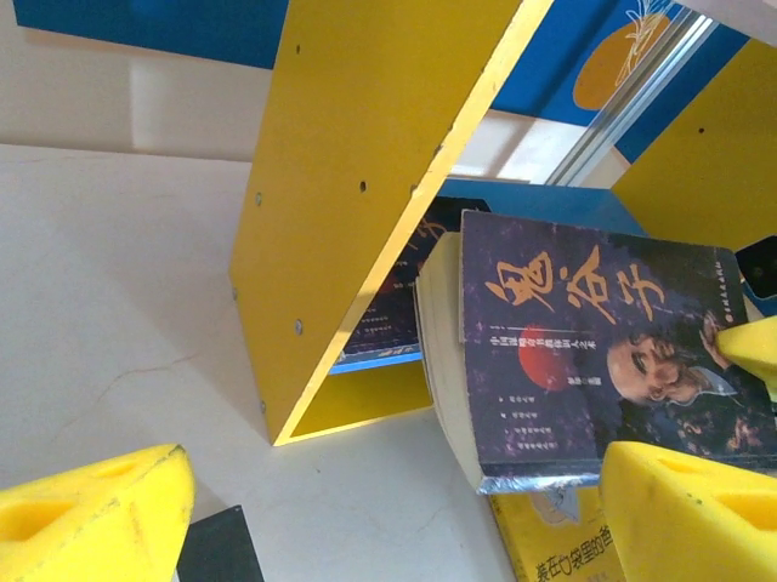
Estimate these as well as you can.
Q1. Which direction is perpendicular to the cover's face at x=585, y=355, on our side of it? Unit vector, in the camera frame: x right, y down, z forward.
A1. x=0.28, y=-0.32, z=-0.91

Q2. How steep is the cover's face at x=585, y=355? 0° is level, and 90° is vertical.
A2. 20°

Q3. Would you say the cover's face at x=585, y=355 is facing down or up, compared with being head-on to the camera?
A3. up

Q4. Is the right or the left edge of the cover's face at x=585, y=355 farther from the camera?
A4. right

